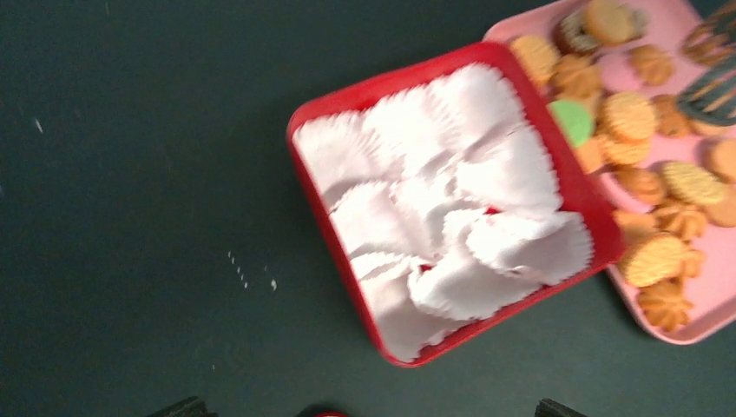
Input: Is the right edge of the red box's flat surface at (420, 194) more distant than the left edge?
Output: yes
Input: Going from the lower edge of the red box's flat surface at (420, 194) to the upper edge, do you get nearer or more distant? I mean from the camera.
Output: more distant
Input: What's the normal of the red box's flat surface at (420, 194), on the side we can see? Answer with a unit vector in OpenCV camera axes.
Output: x=0.08, y=-0.28, z=-0.96
